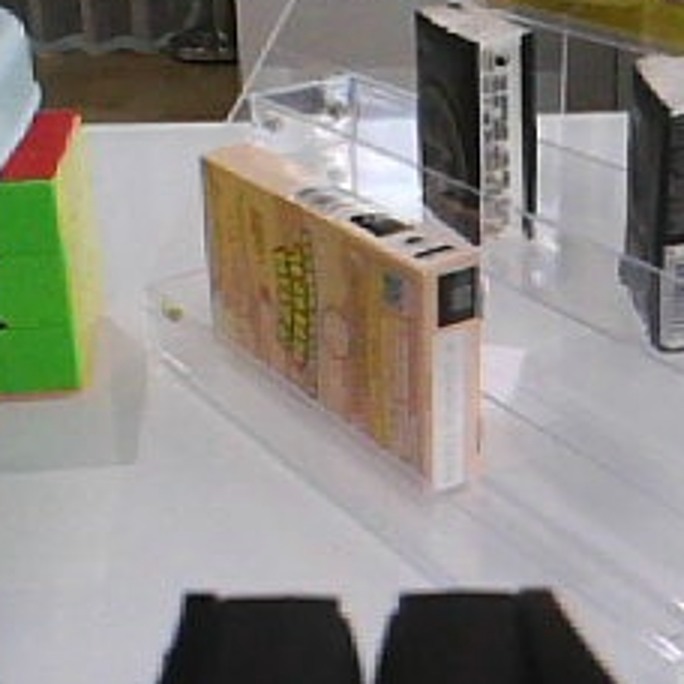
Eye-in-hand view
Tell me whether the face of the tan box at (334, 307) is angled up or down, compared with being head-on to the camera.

Down.

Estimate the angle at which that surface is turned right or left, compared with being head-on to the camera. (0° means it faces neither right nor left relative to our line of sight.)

Left by 60°.

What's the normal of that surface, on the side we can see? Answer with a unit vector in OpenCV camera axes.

(-0.84, 0.23, -0.48)

